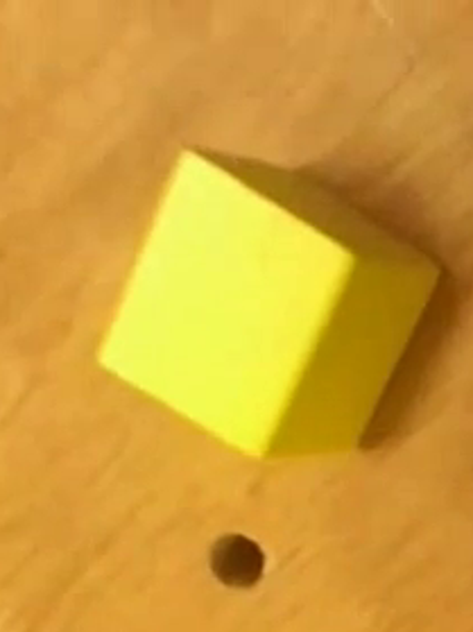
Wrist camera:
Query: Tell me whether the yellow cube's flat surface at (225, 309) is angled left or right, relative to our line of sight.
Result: left
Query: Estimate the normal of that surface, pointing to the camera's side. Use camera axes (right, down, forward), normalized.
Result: x=-0.42, y=0.06, z=-0.91
